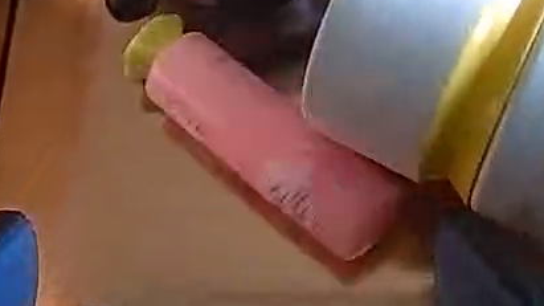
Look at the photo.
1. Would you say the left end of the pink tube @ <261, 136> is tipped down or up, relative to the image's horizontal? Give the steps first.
Ends: left <138, 35>; right <385, 236>
Result: Up.
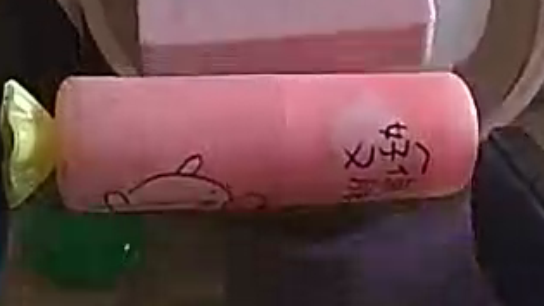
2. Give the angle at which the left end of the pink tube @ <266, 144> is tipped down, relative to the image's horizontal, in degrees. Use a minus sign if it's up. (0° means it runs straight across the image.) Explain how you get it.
Ends: left <52, 151>; right <480, 131>
Result: 3
